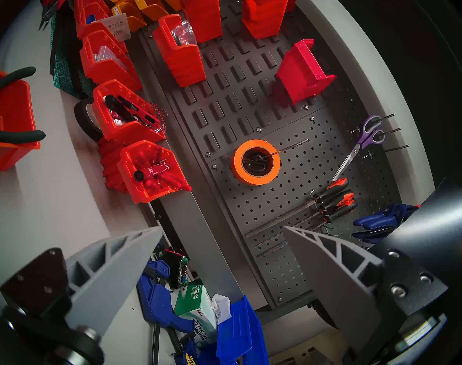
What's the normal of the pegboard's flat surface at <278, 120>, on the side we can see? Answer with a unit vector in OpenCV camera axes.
x=0.03, y=0.01, z=-1.00
